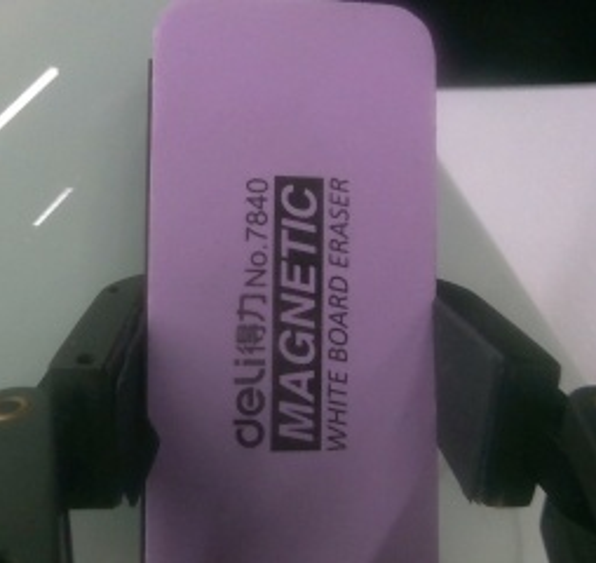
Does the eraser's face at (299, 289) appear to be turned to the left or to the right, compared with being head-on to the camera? To the right
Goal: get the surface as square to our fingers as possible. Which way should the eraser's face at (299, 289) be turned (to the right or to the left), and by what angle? Turn it 3° to the left
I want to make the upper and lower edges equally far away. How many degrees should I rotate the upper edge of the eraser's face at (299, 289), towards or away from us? Turn it 1° away from us
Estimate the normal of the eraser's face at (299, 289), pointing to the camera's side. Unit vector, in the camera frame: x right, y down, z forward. (0.18, 0.00, -0.98)
